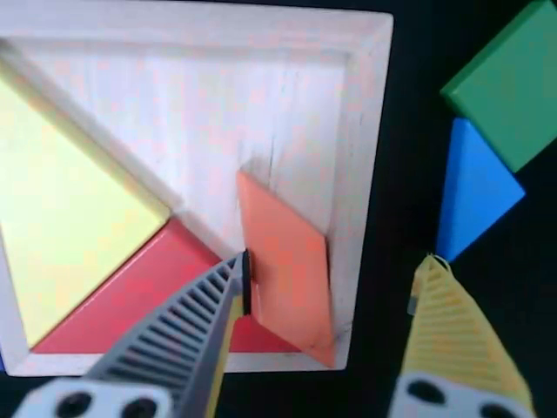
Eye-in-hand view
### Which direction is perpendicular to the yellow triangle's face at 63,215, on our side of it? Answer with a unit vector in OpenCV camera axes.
(0.10, 0.34, -0.93)

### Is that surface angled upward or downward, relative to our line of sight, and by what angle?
22° down.

